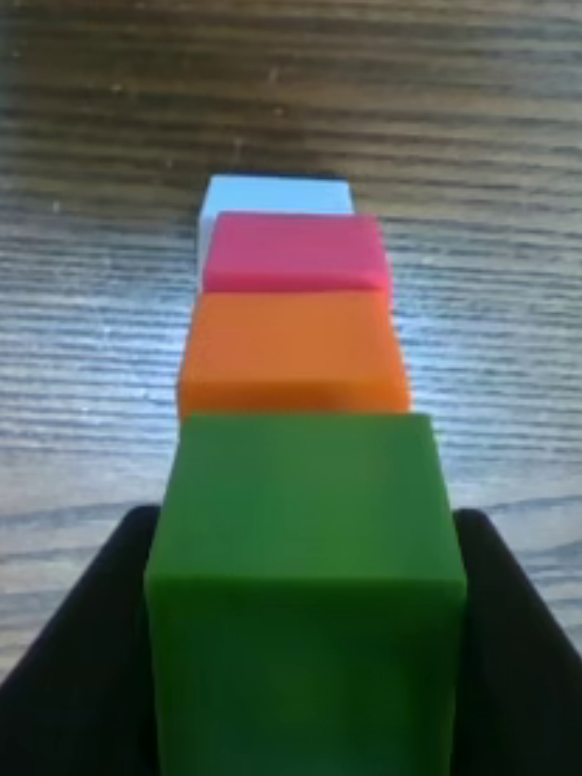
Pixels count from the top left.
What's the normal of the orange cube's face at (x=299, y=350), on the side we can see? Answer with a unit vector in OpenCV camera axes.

(0.01, -0.79, -0.62)

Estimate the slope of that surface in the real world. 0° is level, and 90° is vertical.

79 degrees

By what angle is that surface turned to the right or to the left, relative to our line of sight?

right by 2 degrees

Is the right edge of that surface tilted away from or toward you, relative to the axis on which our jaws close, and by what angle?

0 degrees

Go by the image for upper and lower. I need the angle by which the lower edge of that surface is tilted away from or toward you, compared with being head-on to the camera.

toward by 54 degrees

